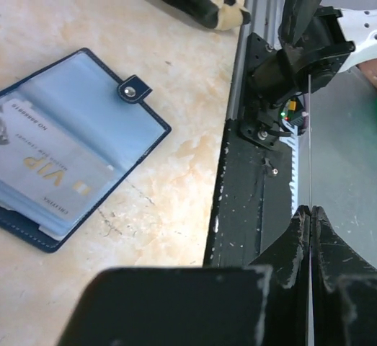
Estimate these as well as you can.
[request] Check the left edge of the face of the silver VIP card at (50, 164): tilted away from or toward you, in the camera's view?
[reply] Toward me
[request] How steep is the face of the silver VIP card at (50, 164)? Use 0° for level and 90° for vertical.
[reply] 2°
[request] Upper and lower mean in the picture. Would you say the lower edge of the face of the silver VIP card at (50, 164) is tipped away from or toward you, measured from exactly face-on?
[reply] Toward me
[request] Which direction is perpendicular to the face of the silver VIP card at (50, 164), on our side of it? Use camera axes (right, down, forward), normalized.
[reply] (0.52, -0.31, -0.80)
